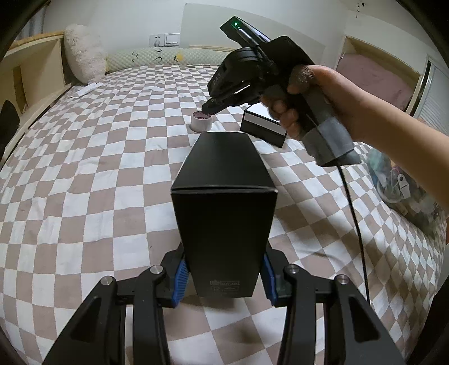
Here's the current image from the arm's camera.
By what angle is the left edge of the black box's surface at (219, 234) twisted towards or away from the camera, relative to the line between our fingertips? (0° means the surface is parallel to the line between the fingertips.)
1 degree away.
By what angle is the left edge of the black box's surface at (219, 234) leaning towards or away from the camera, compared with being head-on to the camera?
2 degrees away.
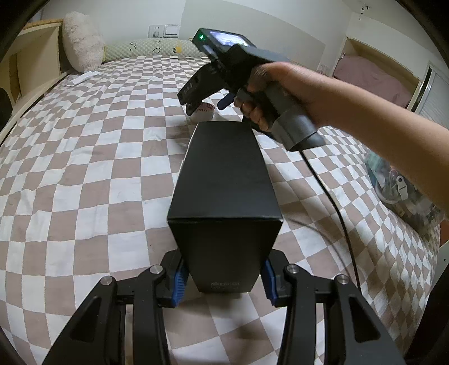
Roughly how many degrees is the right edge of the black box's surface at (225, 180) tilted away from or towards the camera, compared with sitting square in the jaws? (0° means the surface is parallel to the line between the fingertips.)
1 degree towards.
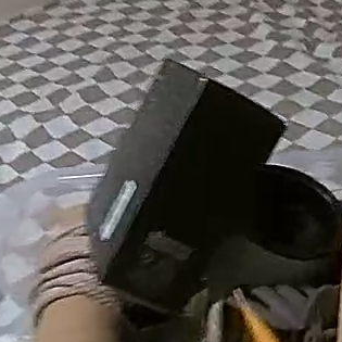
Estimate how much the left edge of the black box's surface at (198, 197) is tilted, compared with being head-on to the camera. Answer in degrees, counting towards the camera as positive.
15
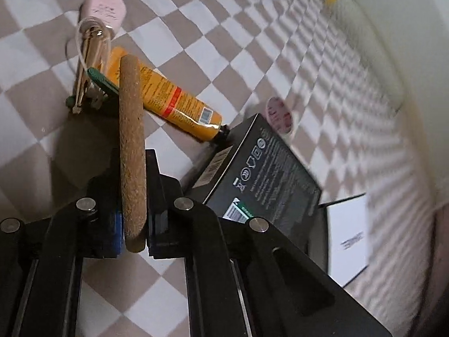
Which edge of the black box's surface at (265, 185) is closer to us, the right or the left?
Left.
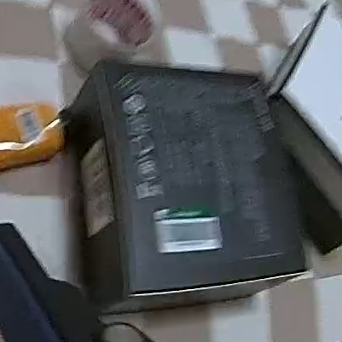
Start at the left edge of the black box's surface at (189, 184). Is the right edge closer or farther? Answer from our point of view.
Farther.
